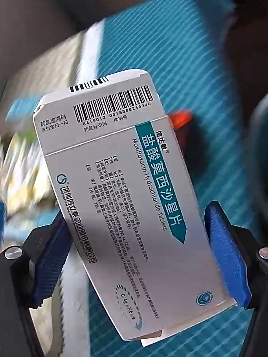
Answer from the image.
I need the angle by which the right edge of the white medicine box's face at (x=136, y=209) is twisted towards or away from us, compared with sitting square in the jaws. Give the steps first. Normal (right, down, forward): [0.05, 0.03, -1.00]
Line between the fingertips: [1.00, 0.00, -0.03]
Result: away by 5 deg
